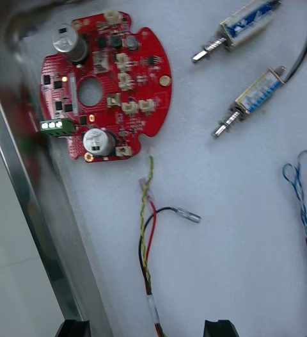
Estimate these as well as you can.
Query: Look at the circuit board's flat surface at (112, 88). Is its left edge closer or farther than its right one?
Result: farther
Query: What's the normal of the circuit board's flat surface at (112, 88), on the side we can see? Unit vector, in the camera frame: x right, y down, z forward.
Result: [-0.18, 0.02, -0.98]
